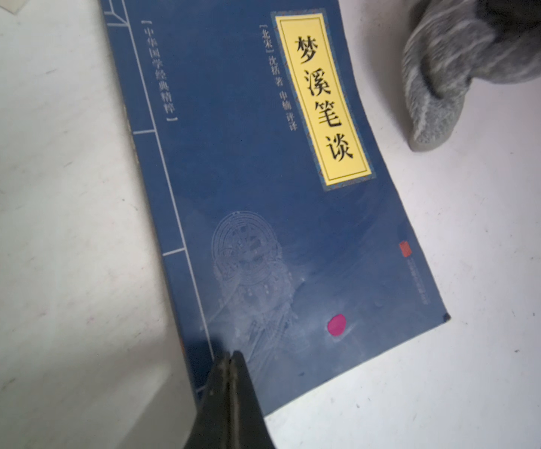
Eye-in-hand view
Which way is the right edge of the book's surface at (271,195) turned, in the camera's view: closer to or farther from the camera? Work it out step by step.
Normal (right, down, forward): x=0.47, y=-0.17, z=-0.87
Result: Farther from the camera.
